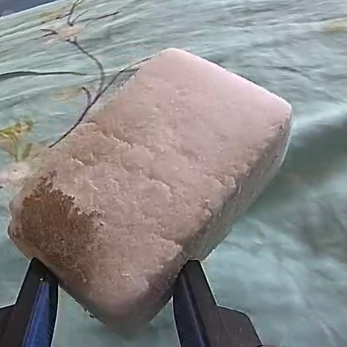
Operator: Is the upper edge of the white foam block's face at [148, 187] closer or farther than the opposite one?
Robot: Farther
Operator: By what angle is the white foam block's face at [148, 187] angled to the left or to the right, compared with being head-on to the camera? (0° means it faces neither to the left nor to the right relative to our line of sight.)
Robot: Left by 6°
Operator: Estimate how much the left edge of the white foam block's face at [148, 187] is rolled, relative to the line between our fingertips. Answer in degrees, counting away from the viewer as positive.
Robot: 10
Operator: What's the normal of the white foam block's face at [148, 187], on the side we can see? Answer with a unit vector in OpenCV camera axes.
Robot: [-0.05, -0.53, -0.85]
